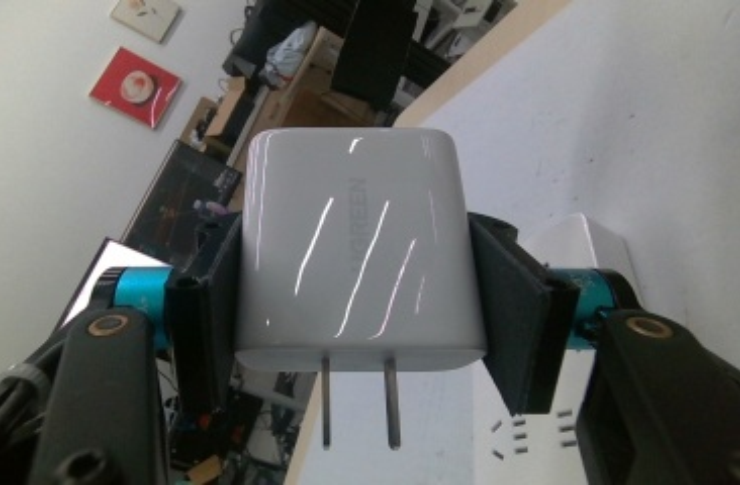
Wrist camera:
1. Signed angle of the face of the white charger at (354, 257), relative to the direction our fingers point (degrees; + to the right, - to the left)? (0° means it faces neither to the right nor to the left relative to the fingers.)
-1
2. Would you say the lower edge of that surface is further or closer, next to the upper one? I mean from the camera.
closer
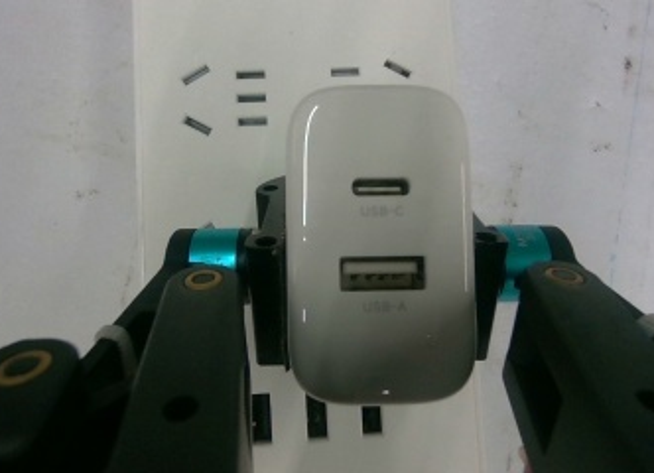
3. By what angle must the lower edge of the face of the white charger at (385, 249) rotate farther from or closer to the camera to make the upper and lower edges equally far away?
0 degrees
